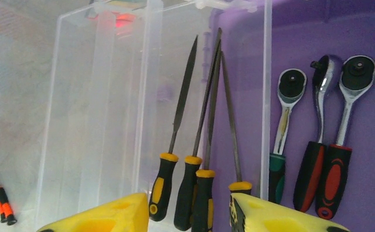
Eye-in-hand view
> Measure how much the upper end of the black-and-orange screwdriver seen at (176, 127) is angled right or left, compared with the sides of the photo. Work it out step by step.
Ends: upper (197, 36); lower (155, 221)
Result: right by 13 deg
